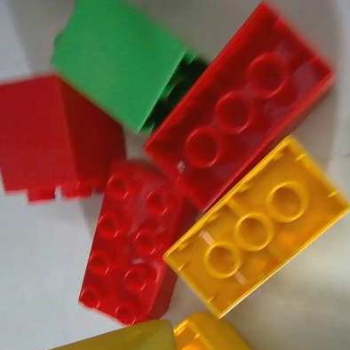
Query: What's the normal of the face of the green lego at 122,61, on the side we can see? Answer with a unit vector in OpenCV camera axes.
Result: x=-0.45, y=0.07, z=-0.89
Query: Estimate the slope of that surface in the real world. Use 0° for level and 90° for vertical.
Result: 0 deg
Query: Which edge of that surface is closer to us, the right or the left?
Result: right
